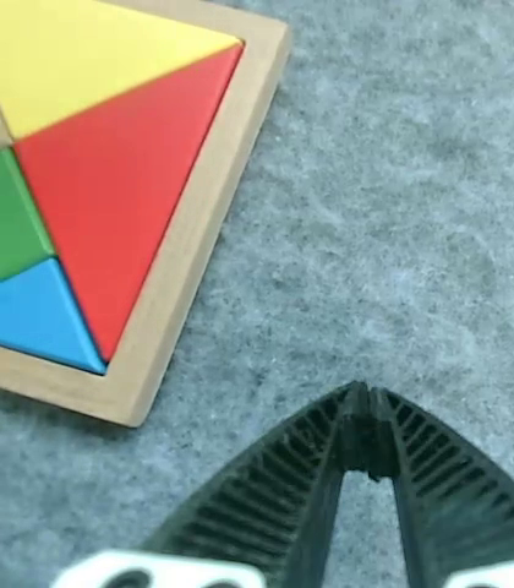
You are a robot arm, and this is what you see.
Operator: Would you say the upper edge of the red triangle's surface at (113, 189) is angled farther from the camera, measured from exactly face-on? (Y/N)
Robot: Y
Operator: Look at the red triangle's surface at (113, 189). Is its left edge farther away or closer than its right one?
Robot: Farther away.
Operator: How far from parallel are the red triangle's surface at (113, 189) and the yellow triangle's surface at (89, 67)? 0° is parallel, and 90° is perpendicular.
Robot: 1 deg.
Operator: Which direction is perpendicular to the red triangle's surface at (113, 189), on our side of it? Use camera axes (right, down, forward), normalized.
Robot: [-0.20, -0.22, -0.95]
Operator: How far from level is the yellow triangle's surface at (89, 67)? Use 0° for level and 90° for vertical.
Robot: 1 deg.
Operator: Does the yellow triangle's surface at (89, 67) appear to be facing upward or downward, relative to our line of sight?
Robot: Upward.
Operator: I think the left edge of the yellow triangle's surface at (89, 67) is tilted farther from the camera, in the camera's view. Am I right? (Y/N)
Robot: Y
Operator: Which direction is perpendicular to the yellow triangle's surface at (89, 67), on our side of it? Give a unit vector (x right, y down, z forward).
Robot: [-0.21, -0.24, -0.95]
